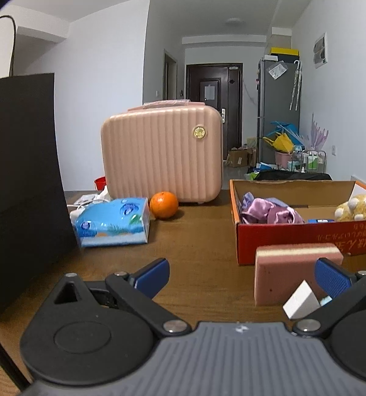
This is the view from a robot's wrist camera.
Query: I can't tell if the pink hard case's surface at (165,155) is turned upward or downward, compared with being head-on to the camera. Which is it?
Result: Down
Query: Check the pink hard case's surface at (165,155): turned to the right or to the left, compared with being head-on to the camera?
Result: Left
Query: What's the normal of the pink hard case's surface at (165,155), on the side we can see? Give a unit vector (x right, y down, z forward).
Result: (-0.17, 0.34, -0.92)
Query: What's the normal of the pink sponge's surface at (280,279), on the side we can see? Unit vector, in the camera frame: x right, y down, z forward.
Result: (-0.19, 0.33, -0.92)
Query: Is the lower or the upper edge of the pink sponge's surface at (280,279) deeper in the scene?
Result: Lower
